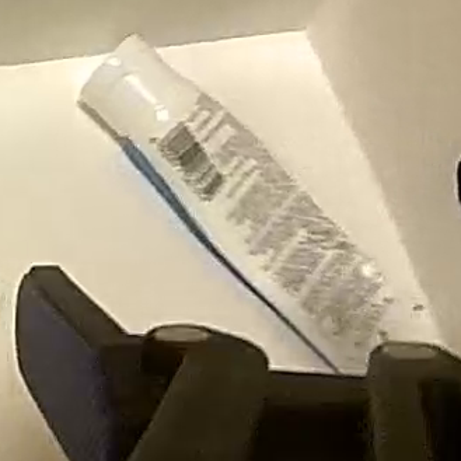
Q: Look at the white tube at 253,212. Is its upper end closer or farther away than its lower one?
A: closer
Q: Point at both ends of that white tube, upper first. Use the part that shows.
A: 104,60 and 396,365
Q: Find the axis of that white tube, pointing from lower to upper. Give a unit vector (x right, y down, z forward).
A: x=-0.69, y=-0.69, z=-0.22
